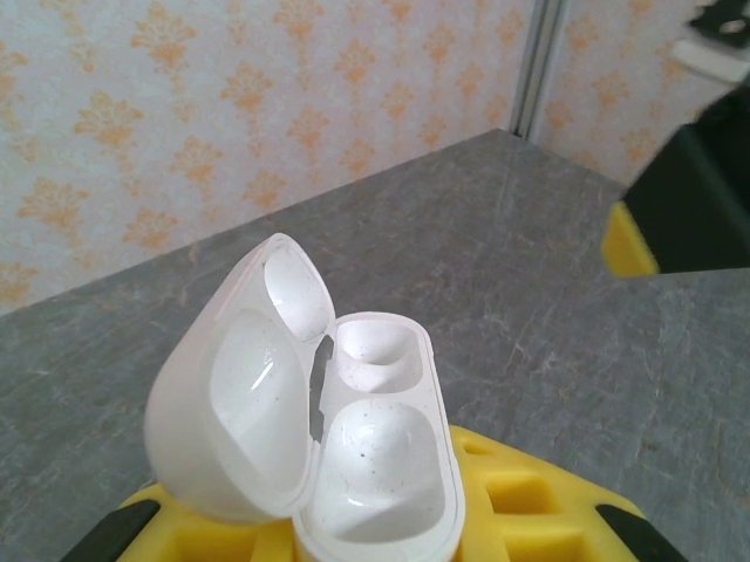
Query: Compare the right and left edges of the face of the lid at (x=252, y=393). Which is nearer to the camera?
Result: left
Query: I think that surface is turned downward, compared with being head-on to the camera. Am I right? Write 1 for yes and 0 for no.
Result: 0
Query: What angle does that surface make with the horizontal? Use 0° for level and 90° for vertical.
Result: 61°
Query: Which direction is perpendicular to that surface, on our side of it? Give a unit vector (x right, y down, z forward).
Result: (0.87, -0.43, -0.24)
